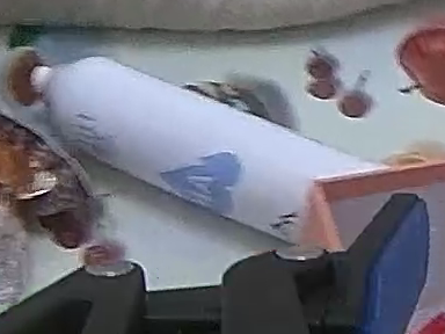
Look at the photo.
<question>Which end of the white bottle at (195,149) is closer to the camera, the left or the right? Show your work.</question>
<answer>Ends: right (364,211); left (31,80)
Axis, left to right (right, down, forward): [0.89, 0.32, -0.32]
Result: The right end</answer>
